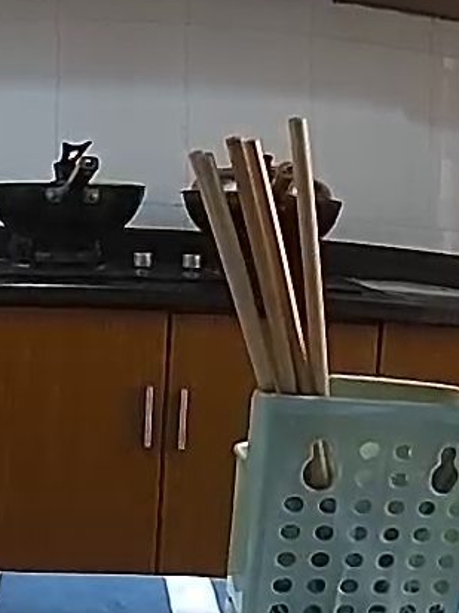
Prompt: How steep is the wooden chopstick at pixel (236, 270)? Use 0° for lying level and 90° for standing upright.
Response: 62 deg

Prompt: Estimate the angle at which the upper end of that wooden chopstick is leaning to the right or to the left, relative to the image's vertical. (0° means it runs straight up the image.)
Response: Left by 17 deg

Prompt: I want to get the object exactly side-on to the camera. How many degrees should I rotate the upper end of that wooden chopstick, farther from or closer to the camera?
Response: Turn it farther from the camera by 21 deg

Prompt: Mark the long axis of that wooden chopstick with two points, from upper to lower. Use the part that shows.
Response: (197, 149) and (271, 391)

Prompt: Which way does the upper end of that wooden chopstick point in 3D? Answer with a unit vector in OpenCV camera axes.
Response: [-0.26, -0.88, -0.39]

